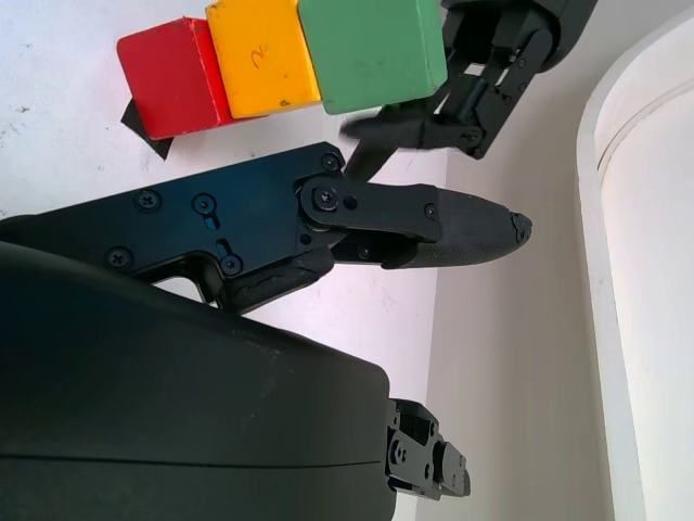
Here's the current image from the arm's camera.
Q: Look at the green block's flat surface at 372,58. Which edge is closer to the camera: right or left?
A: The right edge
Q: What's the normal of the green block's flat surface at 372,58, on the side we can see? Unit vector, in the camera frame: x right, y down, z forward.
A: [-0.33, 0.51, -0.80]
